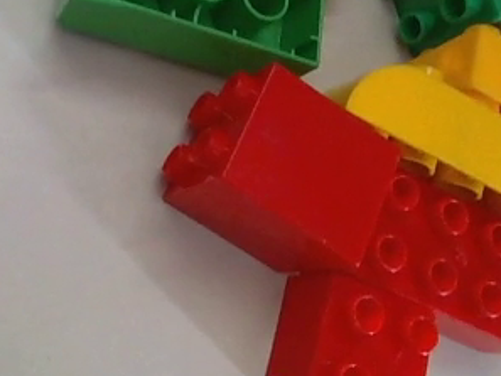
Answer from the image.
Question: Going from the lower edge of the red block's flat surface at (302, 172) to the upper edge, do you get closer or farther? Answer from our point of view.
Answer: farther

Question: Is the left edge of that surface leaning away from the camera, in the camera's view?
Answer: no

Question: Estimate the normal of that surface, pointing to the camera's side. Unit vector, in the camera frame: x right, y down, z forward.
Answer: x=0.50, y=-0.15, z=-0.85

